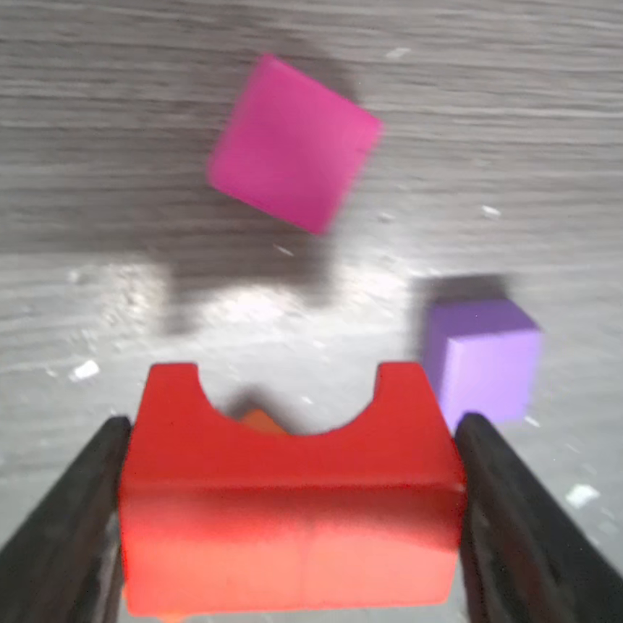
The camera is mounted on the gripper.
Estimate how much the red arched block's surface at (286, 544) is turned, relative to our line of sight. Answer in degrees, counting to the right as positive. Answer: 4
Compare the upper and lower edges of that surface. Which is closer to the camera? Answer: upper
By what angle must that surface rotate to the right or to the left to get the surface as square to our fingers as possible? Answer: turn it 3 degrees left
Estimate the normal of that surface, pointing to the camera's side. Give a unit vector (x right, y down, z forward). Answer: (0.10, 0.48, -0.87)
